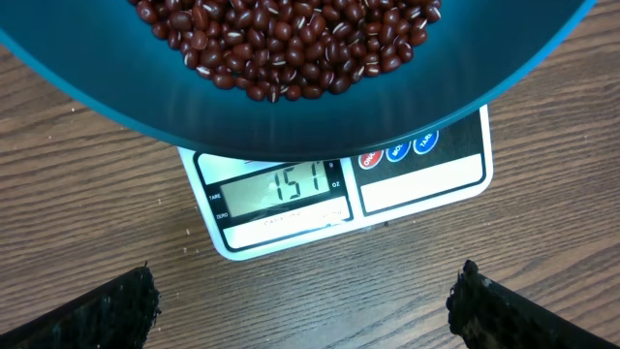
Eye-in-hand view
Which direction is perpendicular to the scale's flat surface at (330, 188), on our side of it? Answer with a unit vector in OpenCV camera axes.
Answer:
x=0.08, y=0.24, z=-0.97
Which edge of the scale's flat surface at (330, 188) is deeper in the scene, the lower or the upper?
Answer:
the lower edge
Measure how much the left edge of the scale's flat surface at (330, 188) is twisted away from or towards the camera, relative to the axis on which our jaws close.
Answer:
towards the camera by 5°
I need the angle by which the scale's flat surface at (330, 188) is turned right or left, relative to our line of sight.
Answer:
right by 8°
